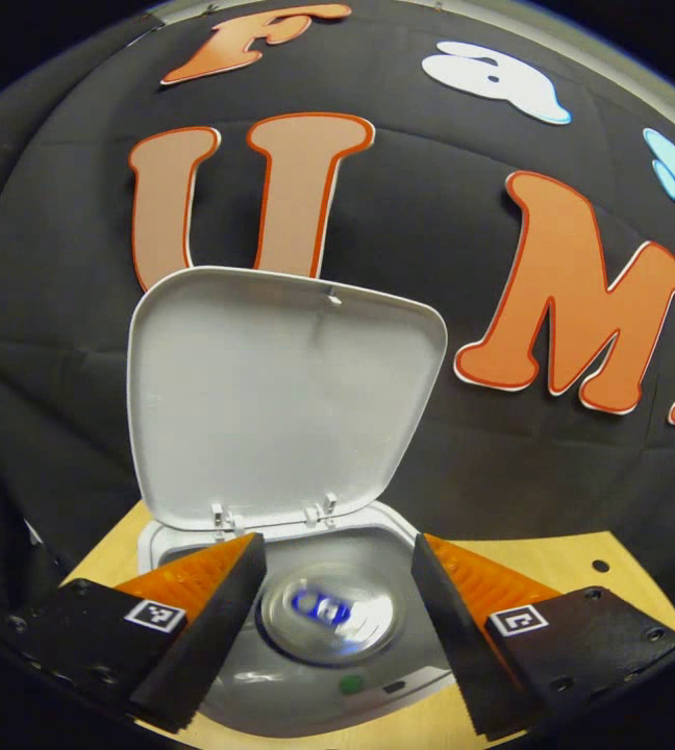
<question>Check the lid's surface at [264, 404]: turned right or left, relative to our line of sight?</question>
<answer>right</answer>
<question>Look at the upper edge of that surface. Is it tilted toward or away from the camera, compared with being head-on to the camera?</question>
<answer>toward the camera</answer>
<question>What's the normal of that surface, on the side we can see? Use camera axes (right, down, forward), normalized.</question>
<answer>[0.45, 0.41, -0.79]</answer>
